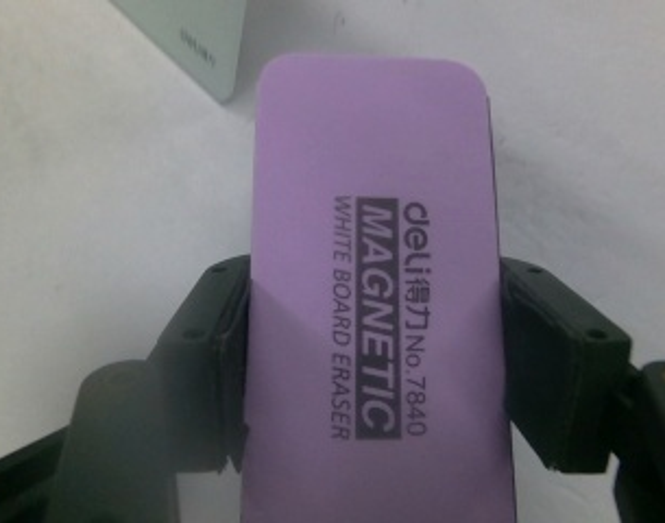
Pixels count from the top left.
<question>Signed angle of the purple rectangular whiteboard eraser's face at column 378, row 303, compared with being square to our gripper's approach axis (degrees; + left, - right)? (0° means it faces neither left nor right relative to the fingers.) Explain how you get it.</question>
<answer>Normal (right, down, forward): x=0.02, y=-0.16, z=-0.99
Fingers: x=-0.01, y=-0.31, z=0.95
Result: 0</answer>
